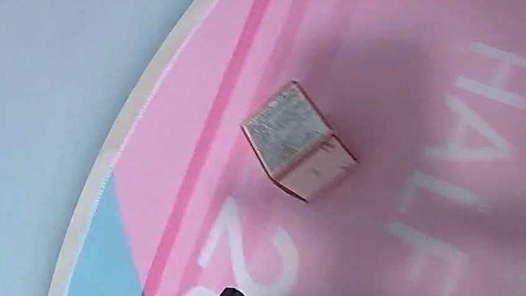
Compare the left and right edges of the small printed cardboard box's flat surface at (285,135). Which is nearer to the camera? Right
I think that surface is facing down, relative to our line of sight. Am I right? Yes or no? No
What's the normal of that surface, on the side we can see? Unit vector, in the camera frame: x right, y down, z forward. x=-0.49, y=-0.41, z=-0.77
